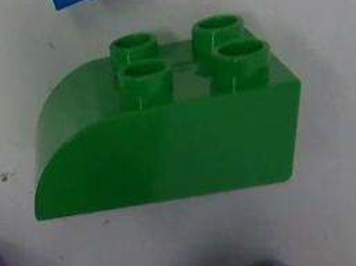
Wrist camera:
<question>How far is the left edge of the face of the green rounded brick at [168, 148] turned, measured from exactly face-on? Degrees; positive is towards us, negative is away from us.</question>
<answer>11</answer>
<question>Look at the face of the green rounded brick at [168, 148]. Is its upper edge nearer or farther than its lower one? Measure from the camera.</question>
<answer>nearer</answer>
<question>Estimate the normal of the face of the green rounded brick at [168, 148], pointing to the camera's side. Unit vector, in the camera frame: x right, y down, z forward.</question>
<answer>(0.18, 0.42, -0.89)</answer>
